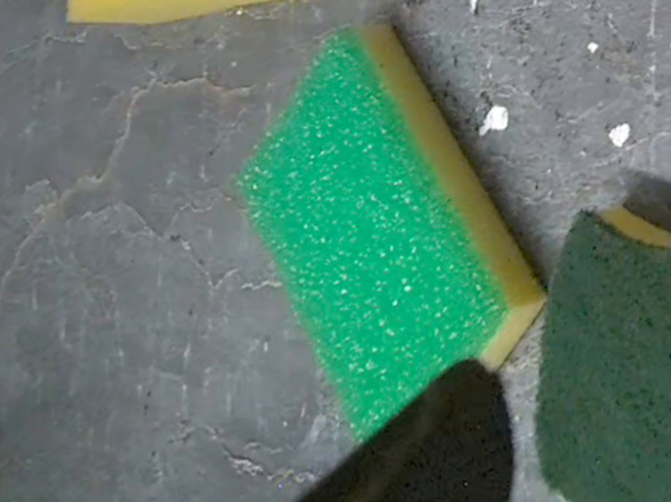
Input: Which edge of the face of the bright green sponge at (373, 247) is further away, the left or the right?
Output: the left edge
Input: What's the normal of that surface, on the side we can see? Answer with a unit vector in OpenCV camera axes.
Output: [-0.82, 0.10, -0.57]
